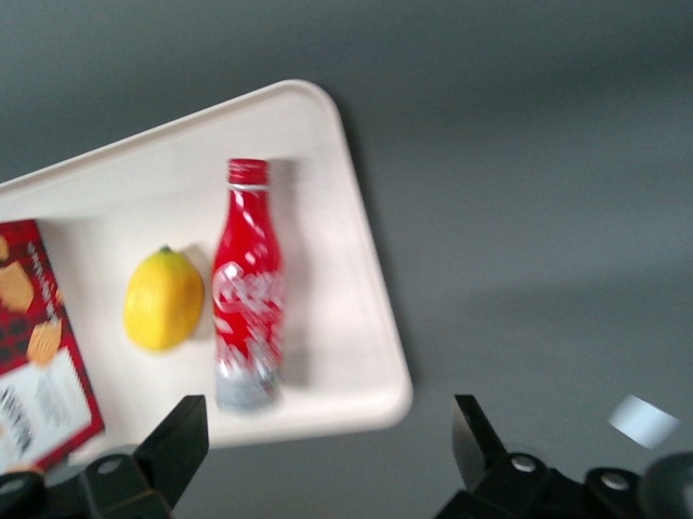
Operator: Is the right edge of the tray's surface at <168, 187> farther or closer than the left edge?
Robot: closer
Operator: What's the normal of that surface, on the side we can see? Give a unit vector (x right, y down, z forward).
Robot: [-0.19, 0.17, -0.97]
